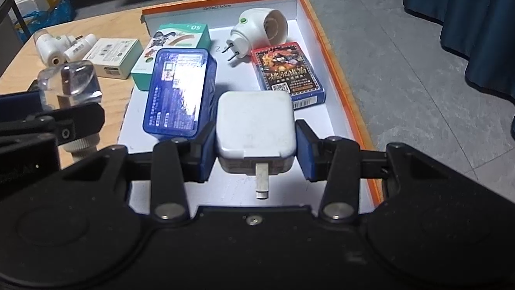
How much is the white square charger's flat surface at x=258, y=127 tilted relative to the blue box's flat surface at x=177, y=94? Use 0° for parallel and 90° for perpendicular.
18°

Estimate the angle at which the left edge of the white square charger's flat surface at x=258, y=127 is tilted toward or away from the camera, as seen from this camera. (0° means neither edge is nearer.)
1° toward

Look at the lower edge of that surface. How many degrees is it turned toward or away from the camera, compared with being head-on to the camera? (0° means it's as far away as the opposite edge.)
28° toward

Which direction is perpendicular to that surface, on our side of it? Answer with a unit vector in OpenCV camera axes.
(0.01, -0.41, -0.91)

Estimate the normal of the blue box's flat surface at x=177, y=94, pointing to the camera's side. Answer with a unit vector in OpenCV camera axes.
(-0.12, -0.14, -0.98)

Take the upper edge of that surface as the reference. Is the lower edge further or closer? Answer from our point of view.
Closer

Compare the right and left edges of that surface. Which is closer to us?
Right

